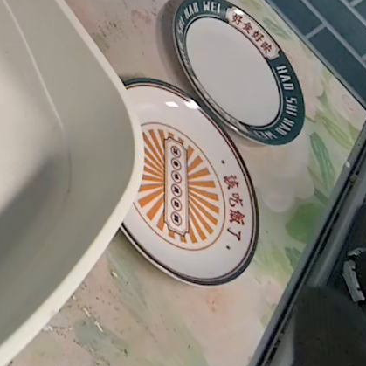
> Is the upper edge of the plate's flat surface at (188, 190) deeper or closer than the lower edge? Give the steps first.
Normal (right, down, forward): (0.65, -0.34, -0.68)
Result: Deeper
